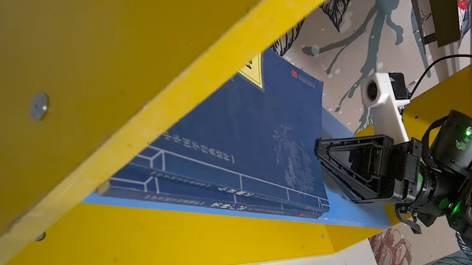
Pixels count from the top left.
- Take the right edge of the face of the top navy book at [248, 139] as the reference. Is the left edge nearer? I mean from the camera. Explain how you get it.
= Normal (right, down, forward): (0.69, -0.40, -0.60)
Result: yes
